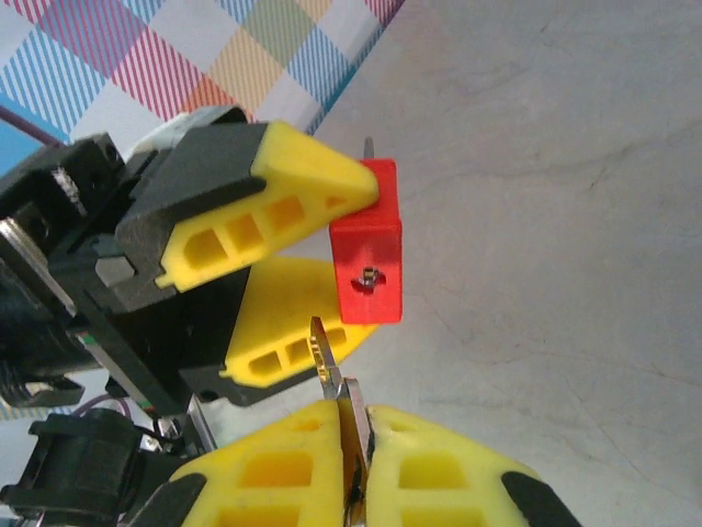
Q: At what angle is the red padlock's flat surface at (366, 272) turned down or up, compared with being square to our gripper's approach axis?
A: Down by 10°.
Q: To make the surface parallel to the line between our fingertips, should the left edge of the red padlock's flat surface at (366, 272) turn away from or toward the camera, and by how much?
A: 0°.
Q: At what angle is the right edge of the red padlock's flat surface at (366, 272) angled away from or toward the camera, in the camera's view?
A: Away by 3°.
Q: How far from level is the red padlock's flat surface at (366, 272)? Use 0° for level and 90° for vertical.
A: 79°.
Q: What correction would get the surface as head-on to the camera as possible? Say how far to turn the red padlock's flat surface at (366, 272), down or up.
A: Turn it up by 37°.
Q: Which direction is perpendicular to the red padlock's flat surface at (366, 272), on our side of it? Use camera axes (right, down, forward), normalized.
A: (0.01, 0.58, -0.81)
